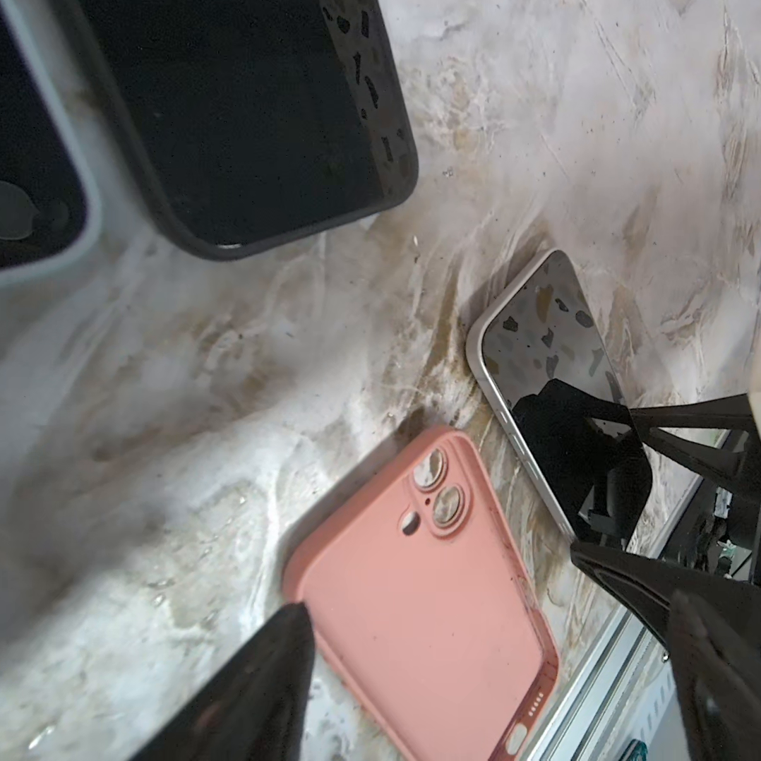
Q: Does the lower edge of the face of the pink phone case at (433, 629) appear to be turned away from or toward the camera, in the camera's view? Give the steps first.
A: Normal (right, down, forward): (0.55, 0.15, -0.82)
Result: away
